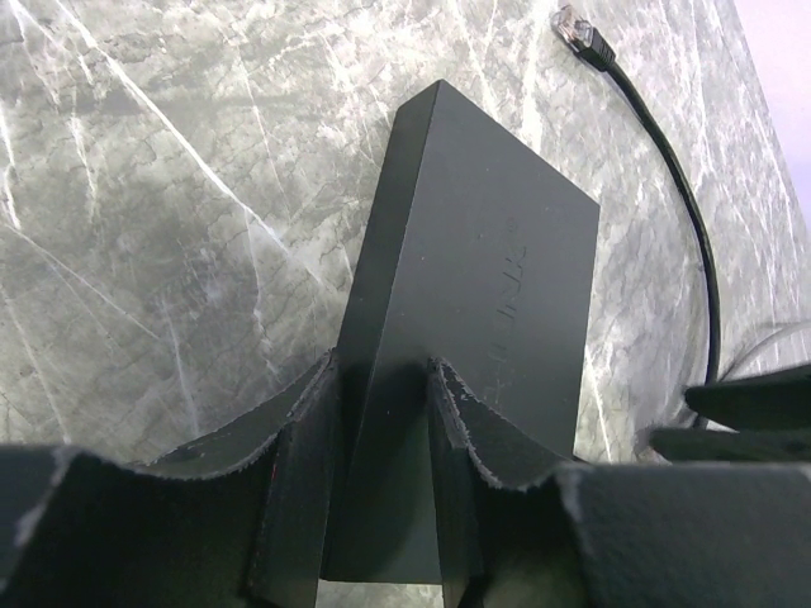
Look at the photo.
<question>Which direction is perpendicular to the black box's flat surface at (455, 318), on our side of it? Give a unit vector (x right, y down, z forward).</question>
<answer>(0.59, -0.08, -0.81)</answer>
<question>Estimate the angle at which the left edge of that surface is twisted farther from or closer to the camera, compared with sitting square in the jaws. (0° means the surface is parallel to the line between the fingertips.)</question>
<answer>36 deg closer</answer>
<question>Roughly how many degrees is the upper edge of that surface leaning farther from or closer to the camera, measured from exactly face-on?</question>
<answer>4 deg farther</answer>
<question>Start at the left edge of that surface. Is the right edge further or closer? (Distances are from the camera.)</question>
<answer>Further</answer>
